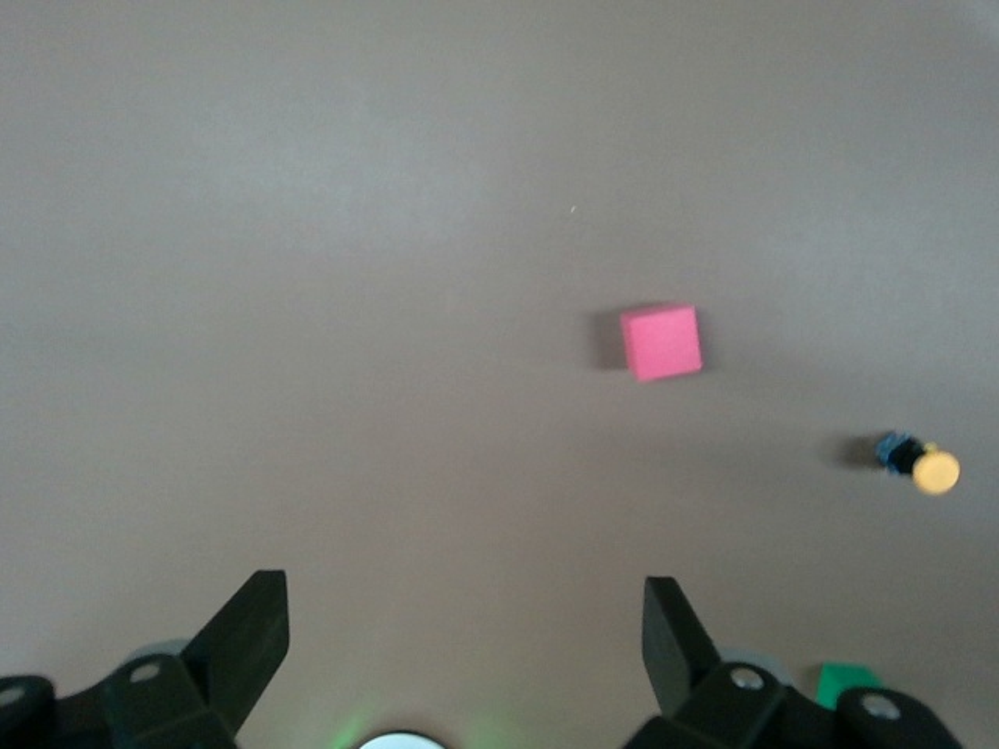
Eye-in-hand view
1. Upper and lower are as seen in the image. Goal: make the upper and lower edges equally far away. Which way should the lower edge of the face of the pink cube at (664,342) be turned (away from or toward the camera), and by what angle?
turn it 8 degrees toward the camera
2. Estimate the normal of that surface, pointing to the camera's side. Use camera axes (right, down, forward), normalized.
[-0.06, 0.19, -0.98]
